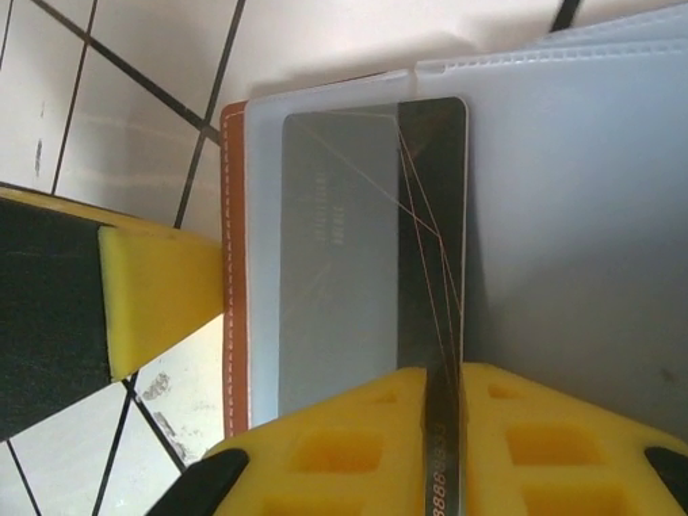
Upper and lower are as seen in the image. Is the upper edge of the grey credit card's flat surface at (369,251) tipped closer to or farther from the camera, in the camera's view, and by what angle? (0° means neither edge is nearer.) closer by 5 degrees
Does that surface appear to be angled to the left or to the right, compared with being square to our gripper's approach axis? left
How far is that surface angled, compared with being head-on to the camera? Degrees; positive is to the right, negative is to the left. -41
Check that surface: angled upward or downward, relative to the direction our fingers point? up
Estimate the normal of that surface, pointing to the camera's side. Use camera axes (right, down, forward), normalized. (-0.69, 0.07, -0.72)
